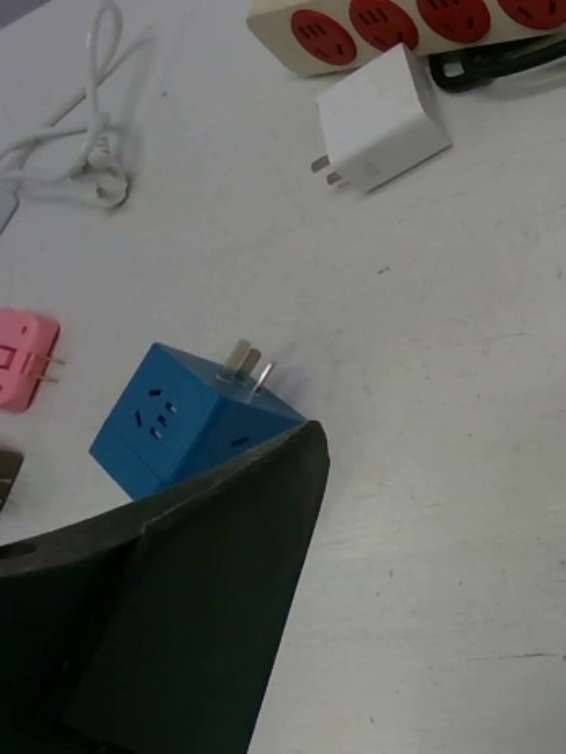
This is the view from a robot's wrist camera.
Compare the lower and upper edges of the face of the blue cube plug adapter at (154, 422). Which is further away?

Upper.

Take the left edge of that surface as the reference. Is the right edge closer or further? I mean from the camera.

Closer.

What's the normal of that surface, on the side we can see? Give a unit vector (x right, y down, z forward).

x=-0.66, y=-0.26, z=-0.70

